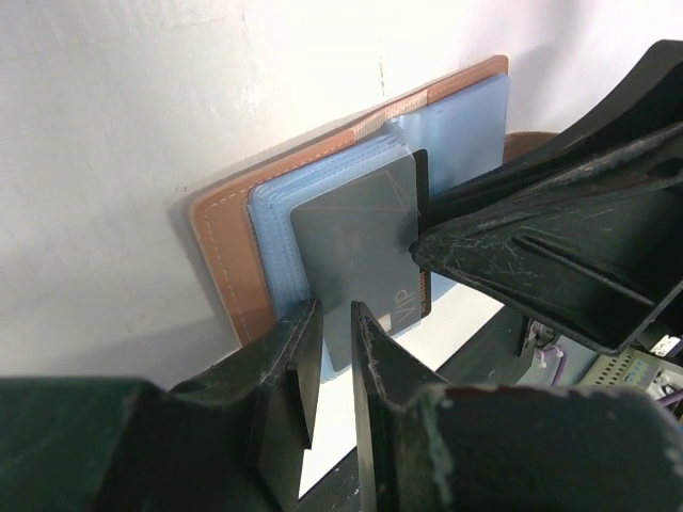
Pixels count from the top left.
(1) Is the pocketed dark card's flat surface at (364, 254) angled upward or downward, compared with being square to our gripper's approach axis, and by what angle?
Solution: 19 degrees upward.
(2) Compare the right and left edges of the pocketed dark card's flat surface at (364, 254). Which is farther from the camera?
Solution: The right edge.
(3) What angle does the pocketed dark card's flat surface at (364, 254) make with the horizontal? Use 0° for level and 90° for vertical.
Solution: 8 degrees.
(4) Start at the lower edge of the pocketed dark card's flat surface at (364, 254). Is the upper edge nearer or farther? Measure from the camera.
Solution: Nearer.
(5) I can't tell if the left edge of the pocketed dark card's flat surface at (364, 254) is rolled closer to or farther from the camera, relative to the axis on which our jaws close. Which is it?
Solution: Closer to the camera.
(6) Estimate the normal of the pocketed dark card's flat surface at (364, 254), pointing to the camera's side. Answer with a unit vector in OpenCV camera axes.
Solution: x=0.56, y=0.43, z=-0.71
